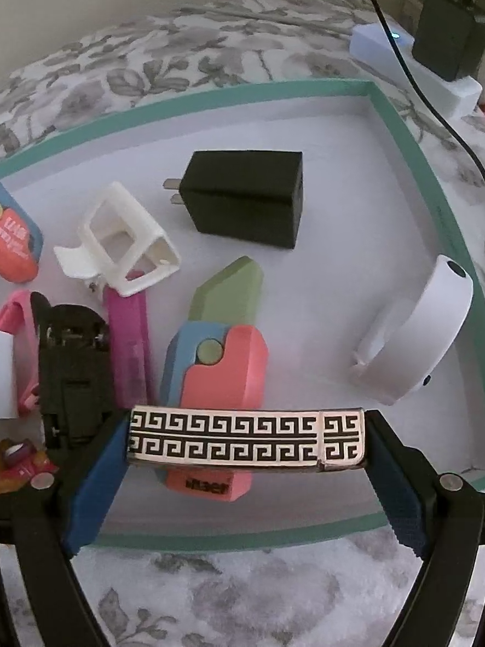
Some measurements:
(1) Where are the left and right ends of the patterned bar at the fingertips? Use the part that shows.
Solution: (128, 431) and (364, 441)
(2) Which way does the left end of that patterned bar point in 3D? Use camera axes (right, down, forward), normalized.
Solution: [-1.00, -0.03, 0.06]
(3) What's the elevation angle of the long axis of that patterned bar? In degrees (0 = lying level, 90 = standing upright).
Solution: 3°
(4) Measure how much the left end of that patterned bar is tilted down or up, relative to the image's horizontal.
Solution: Up by 2°
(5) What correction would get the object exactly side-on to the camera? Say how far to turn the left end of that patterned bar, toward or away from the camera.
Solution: Turn it toward the camera by 2°
